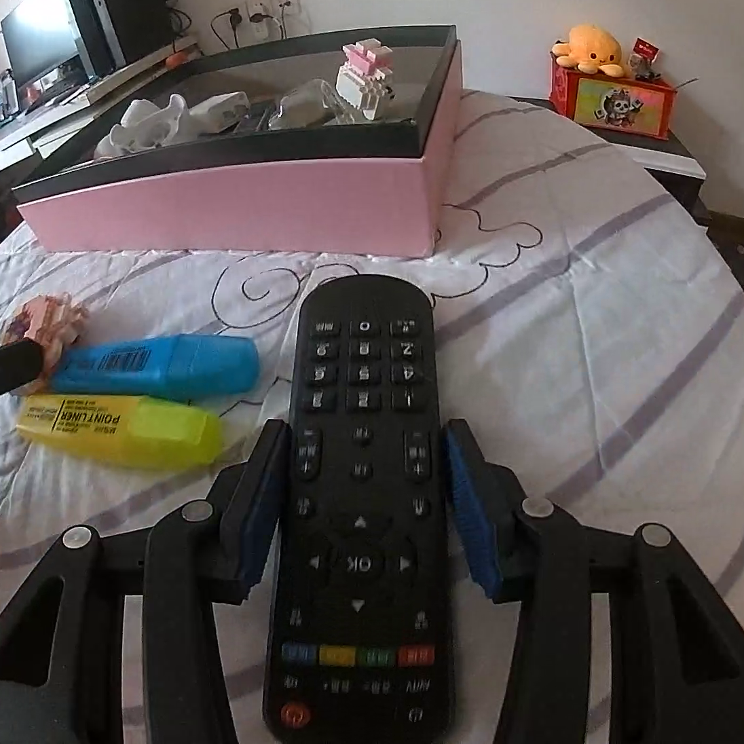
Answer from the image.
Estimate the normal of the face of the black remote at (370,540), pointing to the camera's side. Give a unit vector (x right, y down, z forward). (0.01, -0.60, -0.80)
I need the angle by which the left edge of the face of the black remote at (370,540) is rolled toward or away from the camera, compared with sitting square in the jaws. 0 degrees
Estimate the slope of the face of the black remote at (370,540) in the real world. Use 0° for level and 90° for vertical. 9 degrees
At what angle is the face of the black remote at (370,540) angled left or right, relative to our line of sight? right by 1 degree
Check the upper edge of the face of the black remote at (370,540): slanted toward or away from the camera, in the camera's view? away from the camera
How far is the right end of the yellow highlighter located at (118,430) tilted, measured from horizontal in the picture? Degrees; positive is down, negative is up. 6
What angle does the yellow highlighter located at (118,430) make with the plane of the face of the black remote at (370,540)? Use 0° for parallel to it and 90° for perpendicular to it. 7 degrees
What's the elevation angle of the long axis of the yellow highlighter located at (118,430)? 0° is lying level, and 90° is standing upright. 1 degree
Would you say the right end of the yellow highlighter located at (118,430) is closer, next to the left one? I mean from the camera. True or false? true
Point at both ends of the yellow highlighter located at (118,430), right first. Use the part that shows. (223,439) and (16,416)
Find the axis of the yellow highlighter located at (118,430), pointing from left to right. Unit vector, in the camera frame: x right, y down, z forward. (0.99, -0.03, -0.12)
